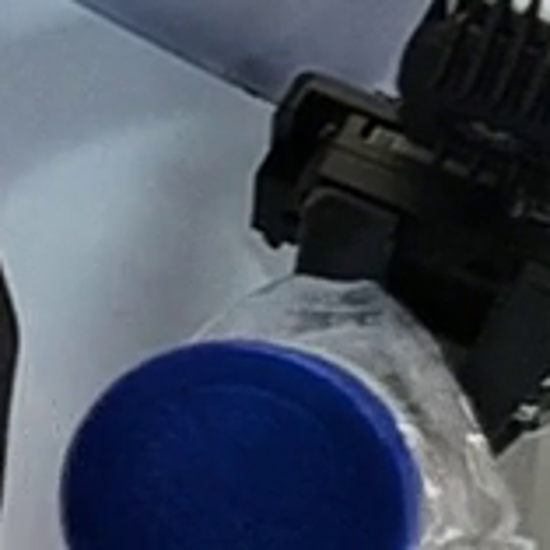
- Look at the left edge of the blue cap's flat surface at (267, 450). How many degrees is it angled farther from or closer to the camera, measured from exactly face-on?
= farther by 6°
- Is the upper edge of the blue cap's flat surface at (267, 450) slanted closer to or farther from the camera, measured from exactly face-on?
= closer
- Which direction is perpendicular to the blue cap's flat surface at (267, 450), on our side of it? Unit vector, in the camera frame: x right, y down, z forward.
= [-0.10, 0.08, -0.99]
